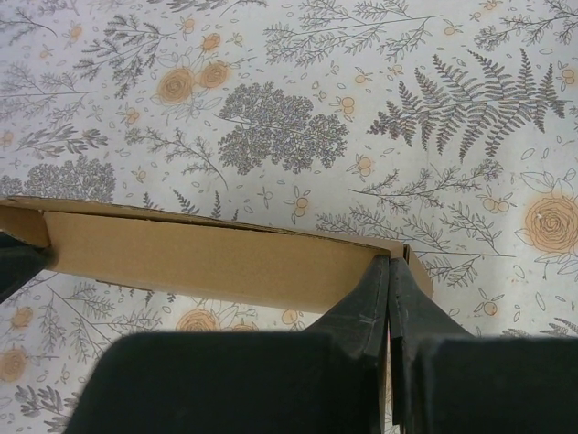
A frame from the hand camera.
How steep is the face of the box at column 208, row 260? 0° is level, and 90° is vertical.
23 degrees
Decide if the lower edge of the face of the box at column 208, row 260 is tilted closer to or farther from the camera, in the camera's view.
farther from the camera
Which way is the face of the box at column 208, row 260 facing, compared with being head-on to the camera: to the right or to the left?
to the left
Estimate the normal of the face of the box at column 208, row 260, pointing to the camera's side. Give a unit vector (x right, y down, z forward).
[-0.47, 0.15, -0.87]
